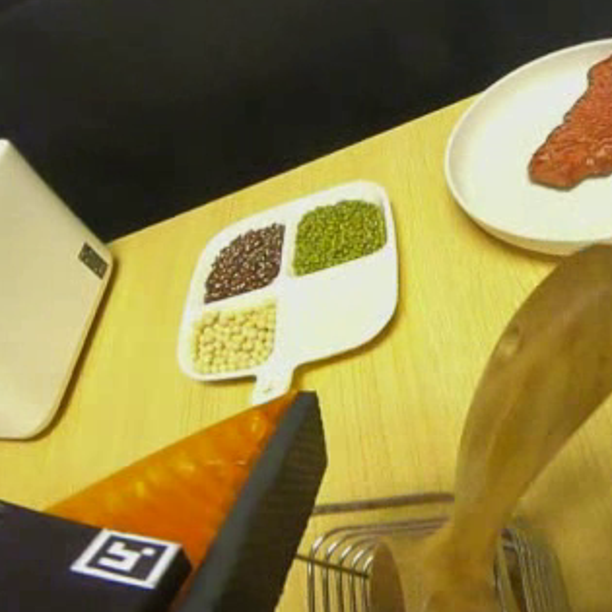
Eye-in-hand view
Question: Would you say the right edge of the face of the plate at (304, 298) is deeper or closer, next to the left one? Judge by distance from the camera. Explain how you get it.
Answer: Normal (right, down, forward): x=-0.50, y=-0.57, z=-0.65
Result: Closer

